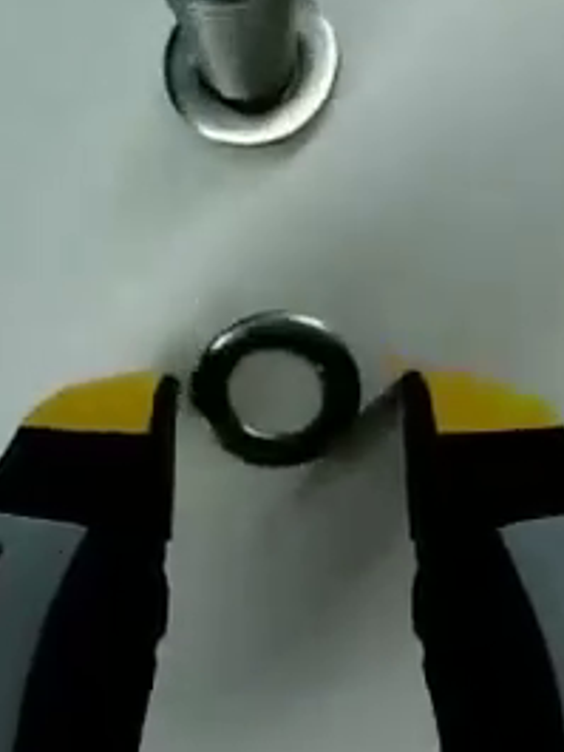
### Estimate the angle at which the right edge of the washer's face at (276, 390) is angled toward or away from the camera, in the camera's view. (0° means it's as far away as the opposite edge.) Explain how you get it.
Normal (right, down, forward): x=-0.01, y=0.22, z=-0.98
Result: toward by 1°

